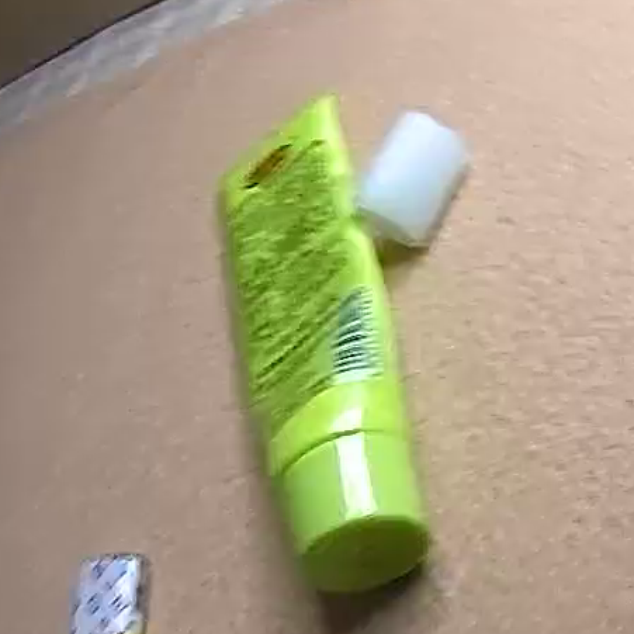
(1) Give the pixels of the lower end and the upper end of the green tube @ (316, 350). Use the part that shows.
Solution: (371, 594) and (277, 105)
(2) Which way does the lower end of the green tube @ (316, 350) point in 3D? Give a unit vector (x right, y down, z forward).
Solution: [0.14, 0.64, -0.76]
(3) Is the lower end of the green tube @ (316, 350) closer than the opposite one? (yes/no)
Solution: yes
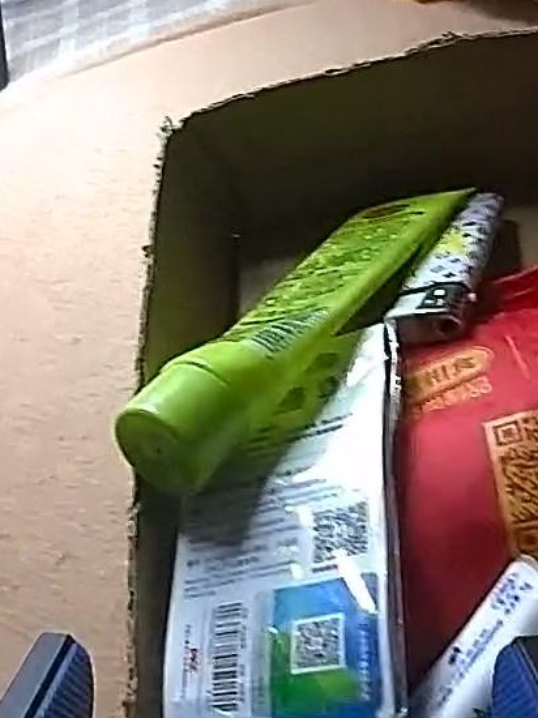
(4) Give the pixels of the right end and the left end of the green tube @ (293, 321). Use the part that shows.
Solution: (453, 175) and (136, 472)
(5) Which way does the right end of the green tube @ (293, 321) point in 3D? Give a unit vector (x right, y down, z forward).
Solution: [0.55, -0.53, 0.64]
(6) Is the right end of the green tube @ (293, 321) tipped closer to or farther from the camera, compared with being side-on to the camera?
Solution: farther from the camera
